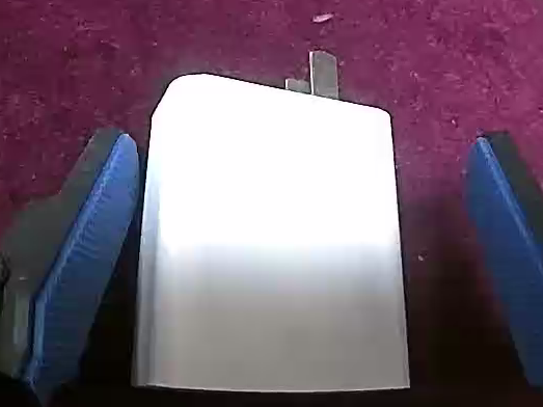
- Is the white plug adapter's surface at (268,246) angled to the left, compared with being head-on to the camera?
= No
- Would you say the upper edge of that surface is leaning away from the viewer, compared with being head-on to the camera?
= Yes
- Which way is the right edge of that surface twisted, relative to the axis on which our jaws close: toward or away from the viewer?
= Away
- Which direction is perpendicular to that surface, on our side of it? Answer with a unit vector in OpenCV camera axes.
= [0.32, -0.31, -0.90]
